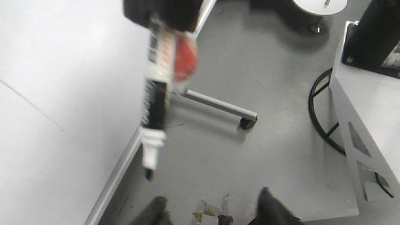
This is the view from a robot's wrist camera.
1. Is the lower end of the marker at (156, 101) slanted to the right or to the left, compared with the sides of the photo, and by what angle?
to the left by 6°
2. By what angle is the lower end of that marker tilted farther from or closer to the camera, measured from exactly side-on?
farther from the camera by 6°
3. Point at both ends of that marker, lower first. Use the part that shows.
(147, 179) and (165, 19)
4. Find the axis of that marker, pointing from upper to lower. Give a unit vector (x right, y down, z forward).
(-0.14, 0.98, 0.12)
